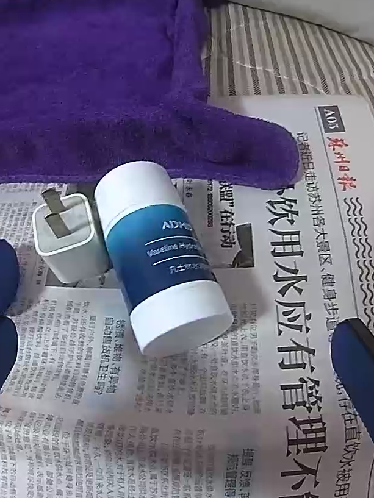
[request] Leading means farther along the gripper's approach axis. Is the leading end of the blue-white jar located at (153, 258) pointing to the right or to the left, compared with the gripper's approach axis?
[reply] Left.
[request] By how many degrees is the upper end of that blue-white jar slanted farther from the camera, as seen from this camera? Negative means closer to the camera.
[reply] 29
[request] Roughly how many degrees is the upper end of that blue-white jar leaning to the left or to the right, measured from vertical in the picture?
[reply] 22 degrees left.
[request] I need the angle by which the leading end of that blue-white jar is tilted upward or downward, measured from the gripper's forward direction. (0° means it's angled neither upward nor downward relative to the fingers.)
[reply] 40 degrees up.
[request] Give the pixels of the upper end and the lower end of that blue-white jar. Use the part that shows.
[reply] (117, 167) and (191, 349)
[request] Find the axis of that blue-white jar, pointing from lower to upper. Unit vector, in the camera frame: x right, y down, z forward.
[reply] (-0.37, -0.81, 0.45)
